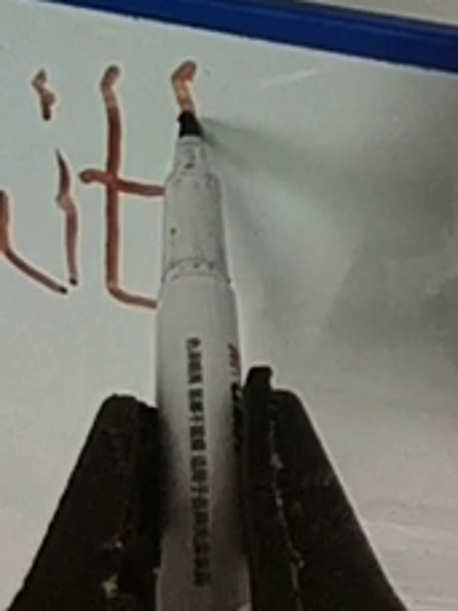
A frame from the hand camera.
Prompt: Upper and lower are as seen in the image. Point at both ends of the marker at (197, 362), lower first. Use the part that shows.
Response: (205, 610) and (189, 113)

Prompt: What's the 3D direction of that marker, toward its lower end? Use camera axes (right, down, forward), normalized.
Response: (0.05, 0.64, -0.77)

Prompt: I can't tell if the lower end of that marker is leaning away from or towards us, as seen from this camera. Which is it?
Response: towards us

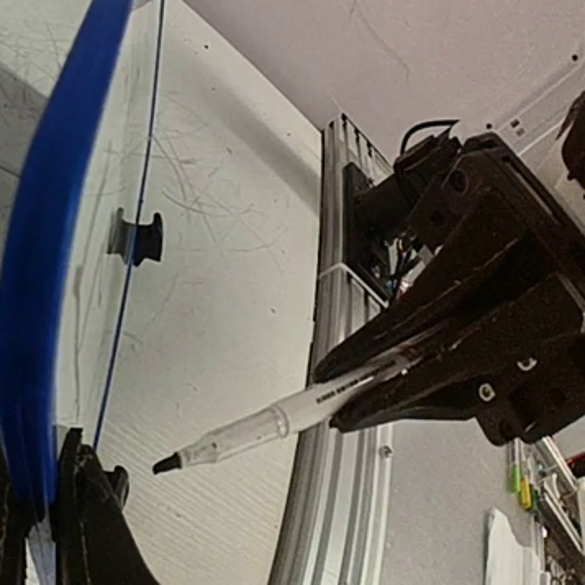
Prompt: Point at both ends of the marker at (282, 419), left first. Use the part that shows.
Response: (152, 470) and (408, 356)

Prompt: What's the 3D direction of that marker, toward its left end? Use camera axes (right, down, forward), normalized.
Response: (-0.81, 0.29, -0.51)

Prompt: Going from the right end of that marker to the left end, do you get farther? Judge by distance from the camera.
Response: no

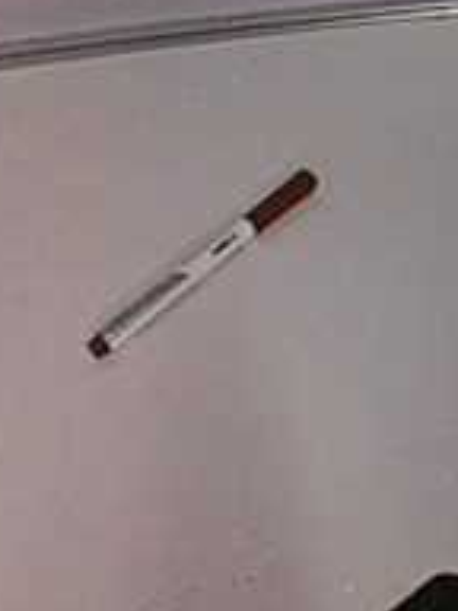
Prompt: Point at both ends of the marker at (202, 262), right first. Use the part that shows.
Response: (315, 176) and (92, 352)

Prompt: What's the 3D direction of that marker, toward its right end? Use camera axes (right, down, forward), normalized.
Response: (0.77, -0.60, 0.24)

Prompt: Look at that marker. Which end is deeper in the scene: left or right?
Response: the right end

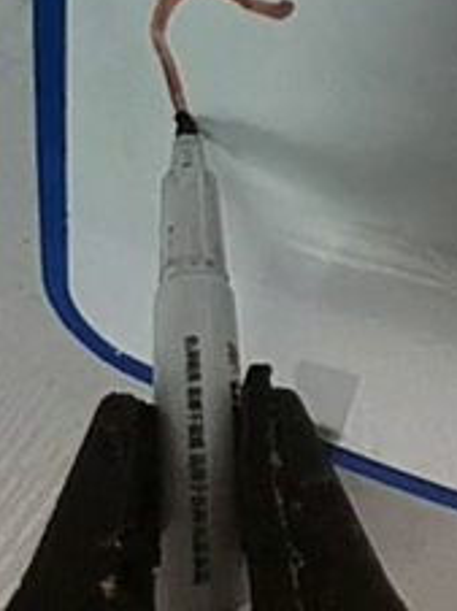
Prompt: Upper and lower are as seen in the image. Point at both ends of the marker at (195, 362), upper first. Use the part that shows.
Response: (186, 114) and (205, 610)

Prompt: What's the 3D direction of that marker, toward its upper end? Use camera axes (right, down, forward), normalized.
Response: (-0.06, -0.72, 0.69)

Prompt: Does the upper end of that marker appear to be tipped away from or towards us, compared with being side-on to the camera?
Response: away from us

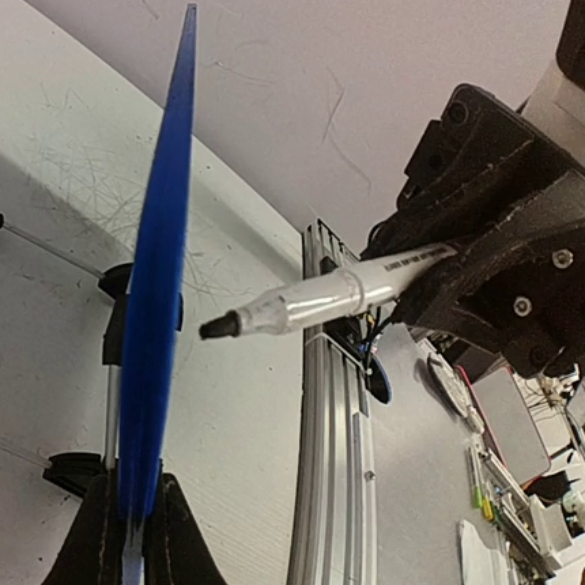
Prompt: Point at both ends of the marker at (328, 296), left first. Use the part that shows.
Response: (200, 337) and (455, 248)

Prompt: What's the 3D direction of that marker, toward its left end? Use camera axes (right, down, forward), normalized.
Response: (-0.75, 0.23, -0.62)

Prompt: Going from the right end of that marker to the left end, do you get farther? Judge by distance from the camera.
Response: no

